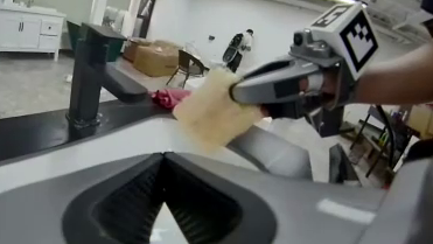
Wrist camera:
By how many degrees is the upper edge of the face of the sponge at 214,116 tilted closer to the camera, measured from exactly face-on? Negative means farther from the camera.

17

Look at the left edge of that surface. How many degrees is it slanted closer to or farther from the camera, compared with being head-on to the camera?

6 degrees closer to the camera

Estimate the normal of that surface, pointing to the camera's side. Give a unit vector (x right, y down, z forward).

(0.11, 0.32, -0.94)

